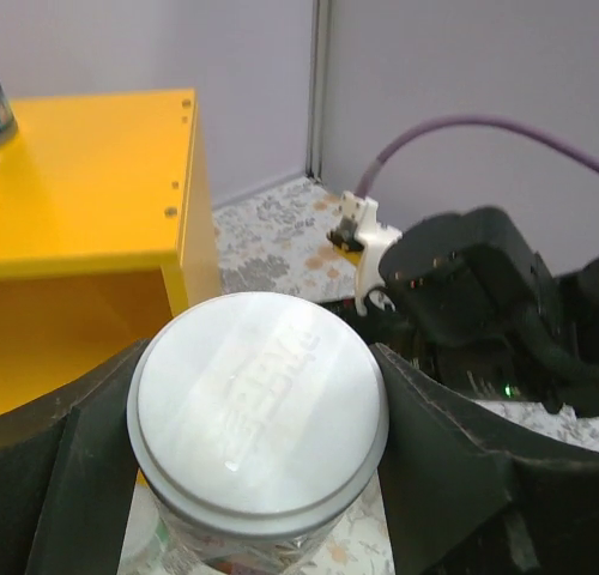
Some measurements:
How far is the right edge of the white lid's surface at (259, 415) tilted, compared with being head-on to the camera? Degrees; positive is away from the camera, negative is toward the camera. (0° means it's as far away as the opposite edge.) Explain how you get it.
Normal (right, down, forward): (0.11, -0.65, -0.75)
Result: 3
